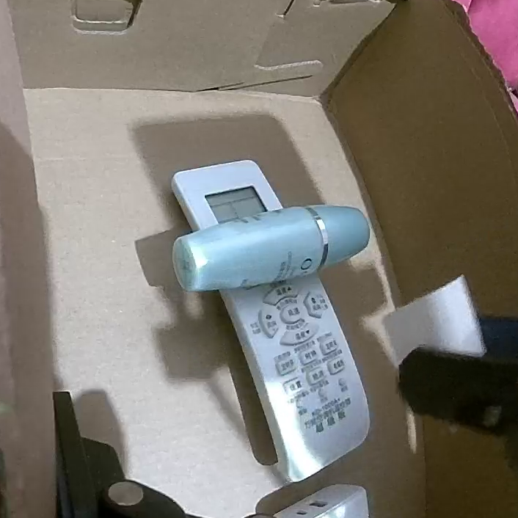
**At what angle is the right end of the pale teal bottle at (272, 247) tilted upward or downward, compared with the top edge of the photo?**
13 degrees upward

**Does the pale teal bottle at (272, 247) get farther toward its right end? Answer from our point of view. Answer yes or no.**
yes

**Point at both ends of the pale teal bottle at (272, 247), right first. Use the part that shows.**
(369, 224) and (174, 270)

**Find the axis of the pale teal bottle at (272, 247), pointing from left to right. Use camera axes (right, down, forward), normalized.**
x=0.85, y=-0.20, z=0.49

